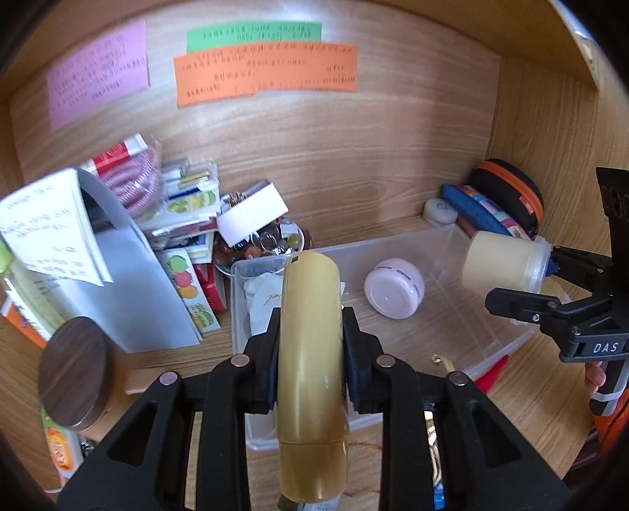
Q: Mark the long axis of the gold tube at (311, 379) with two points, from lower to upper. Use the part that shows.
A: (309, 502) and (313, 251)
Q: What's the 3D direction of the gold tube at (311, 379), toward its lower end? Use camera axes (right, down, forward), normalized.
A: [-0.01, 0.76, -0.64]
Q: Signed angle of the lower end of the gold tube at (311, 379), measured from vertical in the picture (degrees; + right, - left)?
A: -1
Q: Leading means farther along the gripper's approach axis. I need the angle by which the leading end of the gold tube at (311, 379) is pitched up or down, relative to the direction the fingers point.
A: 34 degrees up
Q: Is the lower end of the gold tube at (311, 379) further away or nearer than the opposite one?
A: Nearer
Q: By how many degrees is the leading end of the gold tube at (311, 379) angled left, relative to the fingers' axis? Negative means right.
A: -1
